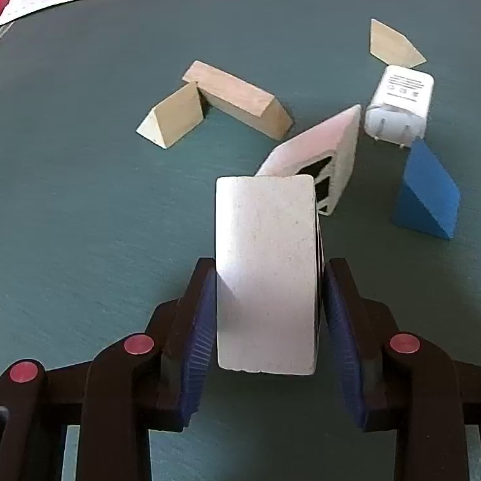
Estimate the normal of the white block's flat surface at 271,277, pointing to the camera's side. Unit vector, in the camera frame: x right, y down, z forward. (-0.26, 0.03, -0.97)
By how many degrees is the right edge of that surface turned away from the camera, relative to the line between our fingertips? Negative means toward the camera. -11
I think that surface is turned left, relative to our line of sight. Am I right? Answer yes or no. Yes.
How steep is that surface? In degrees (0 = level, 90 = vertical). 35°.
